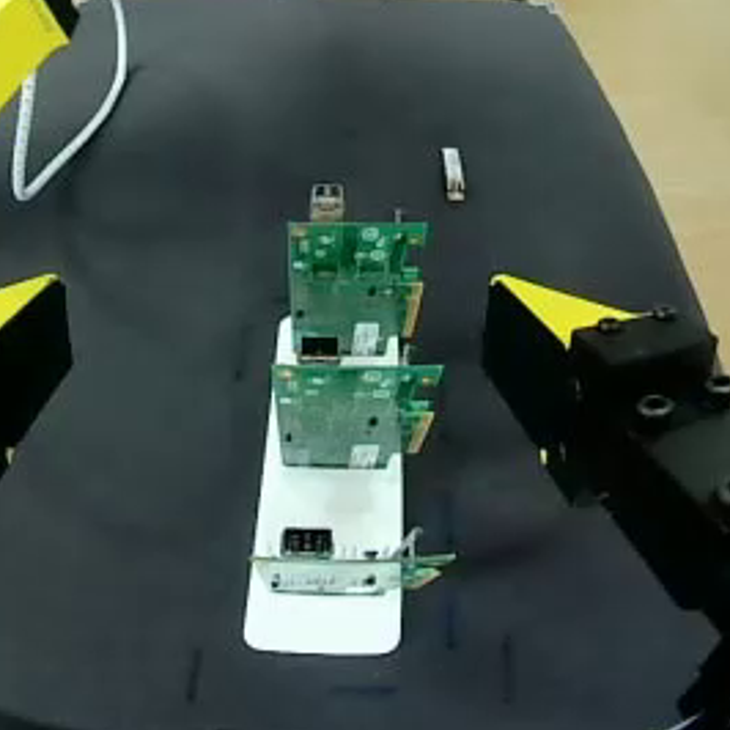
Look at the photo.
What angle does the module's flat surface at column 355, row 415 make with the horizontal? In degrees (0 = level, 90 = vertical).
88 degrees.
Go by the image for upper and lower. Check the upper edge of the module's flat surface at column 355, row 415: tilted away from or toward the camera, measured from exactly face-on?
Toward.
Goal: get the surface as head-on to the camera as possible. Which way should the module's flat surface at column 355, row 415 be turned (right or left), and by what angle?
Turn it 1 degree left.
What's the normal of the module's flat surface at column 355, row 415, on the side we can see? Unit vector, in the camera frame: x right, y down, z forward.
(0.02, 0.87, -0.49)
